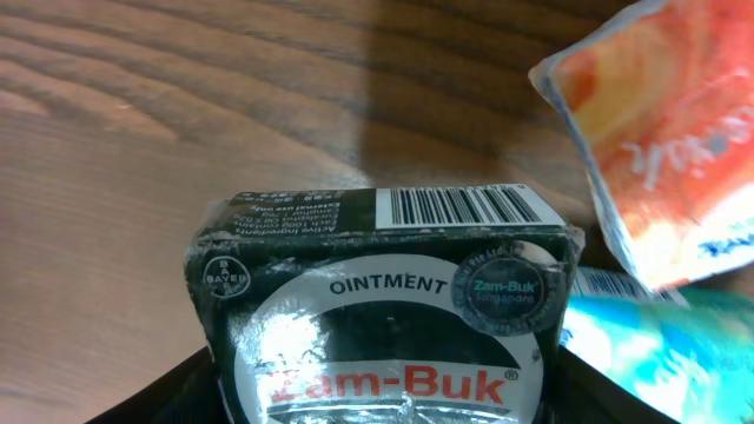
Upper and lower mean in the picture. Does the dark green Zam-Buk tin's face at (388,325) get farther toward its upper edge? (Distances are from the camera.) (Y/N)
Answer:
N
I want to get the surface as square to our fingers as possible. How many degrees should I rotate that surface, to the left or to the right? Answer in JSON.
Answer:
{"turn": "right", "degrees": 2}
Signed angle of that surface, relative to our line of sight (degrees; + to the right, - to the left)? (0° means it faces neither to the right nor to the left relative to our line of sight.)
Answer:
-1
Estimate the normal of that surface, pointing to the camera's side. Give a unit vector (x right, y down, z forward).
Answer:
x=-0.03, y=0.30, z=-0.95
